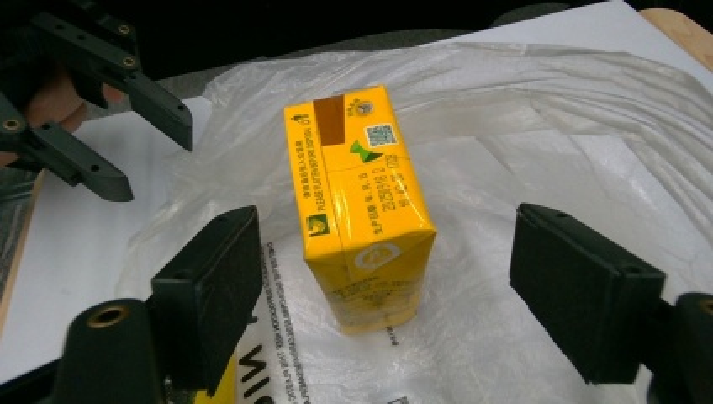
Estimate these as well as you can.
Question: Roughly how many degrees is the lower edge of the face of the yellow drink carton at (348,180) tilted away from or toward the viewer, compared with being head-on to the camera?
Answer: 33° toward the viewer.

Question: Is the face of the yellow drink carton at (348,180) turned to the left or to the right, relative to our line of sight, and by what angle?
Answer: 8° to the left.

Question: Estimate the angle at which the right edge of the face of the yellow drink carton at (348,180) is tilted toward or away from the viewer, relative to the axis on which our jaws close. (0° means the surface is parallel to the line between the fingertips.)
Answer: 6° toward the viewer.

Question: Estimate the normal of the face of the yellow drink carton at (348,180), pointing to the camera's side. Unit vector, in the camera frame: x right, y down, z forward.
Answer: x=-0.10, y=-0.49, z=-0.87

